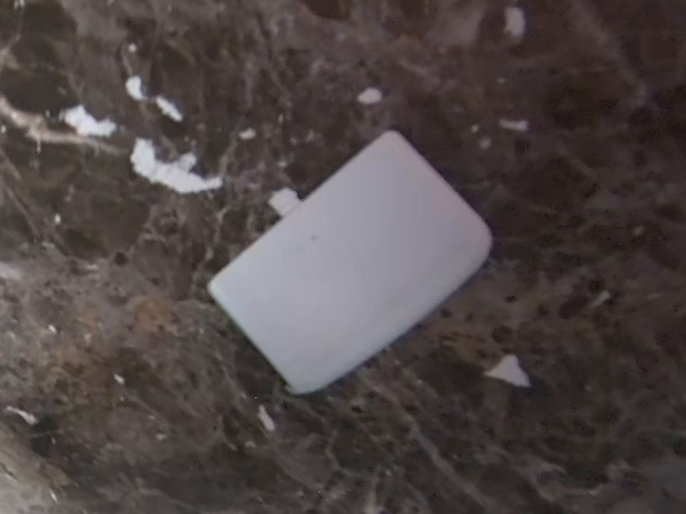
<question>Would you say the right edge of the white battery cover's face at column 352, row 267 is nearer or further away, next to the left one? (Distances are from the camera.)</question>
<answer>Further away</answer>
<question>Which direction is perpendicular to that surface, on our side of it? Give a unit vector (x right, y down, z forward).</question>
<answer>[0.40, -0.04, -0.92]</answer>
